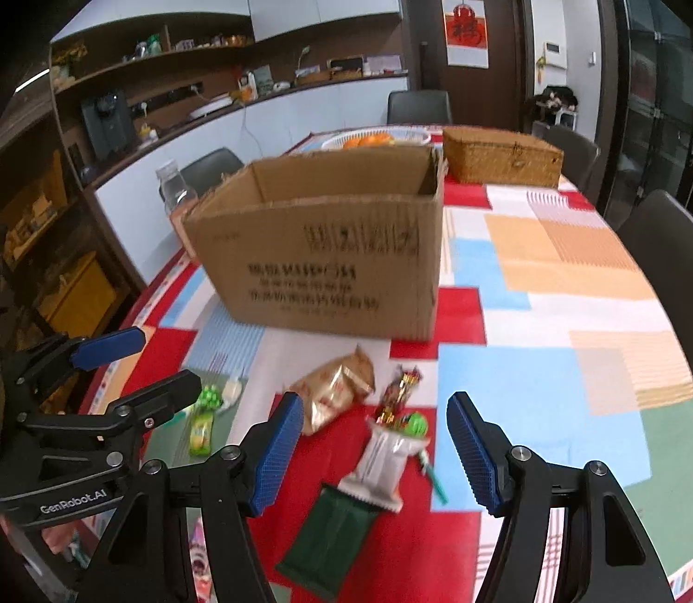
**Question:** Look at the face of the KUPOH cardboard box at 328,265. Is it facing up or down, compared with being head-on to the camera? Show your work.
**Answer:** Normal (right, down, forward): (-0.26, 0.72, -0.64)
Result: Down

